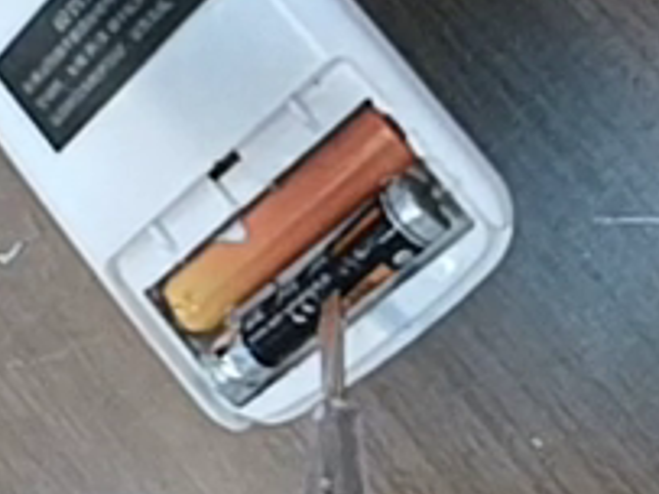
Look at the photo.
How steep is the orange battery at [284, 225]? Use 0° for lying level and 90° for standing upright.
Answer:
16°
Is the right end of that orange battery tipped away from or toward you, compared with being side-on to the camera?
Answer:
toward
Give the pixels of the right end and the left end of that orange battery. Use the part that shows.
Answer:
[394, 127] and [174, 321]
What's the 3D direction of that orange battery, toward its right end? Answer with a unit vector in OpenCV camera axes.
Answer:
[0.70, -0.60, -0.38]
